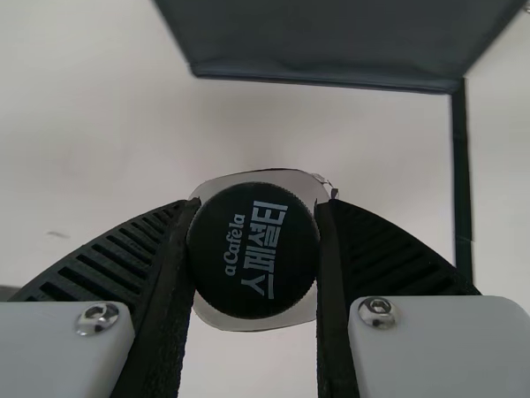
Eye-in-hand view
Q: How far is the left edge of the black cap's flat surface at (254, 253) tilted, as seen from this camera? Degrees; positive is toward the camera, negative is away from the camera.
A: -7
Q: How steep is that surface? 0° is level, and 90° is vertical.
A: 15°
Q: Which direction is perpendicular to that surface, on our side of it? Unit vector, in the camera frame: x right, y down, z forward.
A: [-0.09, 0.03, -1.00]
